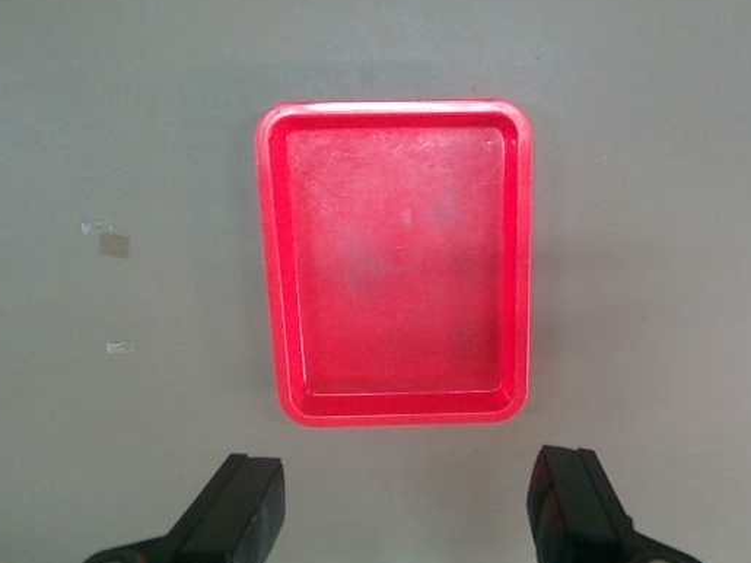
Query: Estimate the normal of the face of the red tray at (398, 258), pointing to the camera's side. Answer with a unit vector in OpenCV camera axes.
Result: x=-0.10, y=0.22, z=-0.97
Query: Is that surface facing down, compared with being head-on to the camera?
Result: Yes
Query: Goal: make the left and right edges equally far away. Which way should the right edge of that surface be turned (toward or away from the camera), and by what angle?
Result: Turn it away from the camera by 3°
